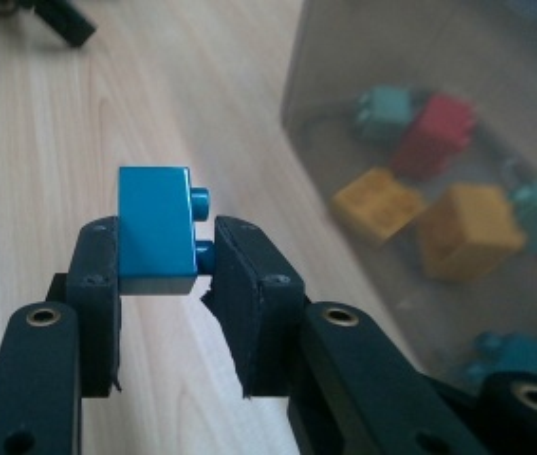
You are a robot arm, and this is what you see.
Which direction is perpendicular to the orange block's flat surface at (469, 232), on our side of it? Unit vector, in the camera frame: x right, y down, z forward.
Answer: (-0.90, 0.27, -0.34)
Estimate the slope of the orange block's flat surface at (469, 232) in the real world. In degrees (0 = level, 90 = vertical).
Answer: 85 deg.
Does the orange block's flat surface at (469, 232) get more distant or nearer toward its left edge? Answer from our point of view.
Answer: More distant.
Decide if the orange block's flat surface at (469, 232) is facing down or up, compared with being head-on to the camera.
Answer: Down.
